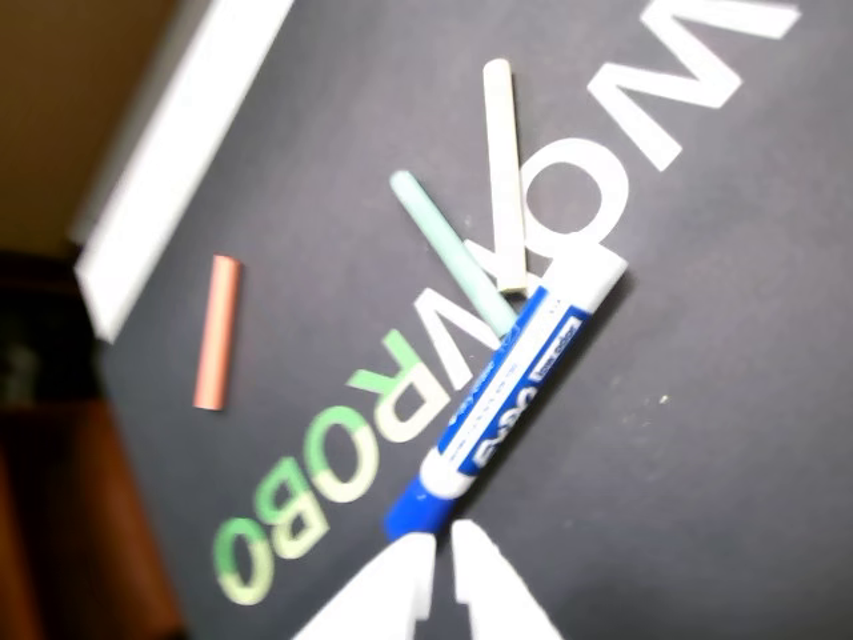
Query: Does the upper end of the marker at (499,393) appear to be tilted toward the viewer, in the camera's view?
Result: Yes.
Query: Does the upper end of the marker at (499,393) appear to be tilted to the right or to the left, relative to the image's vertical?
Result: Right.
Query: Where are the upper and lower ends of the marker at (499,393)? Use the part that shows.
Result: (601,245) and (397,545)
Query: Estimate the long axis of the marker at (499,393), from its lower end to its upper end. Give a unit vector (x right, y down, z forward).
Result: [0.49, -0.83, -0.27]
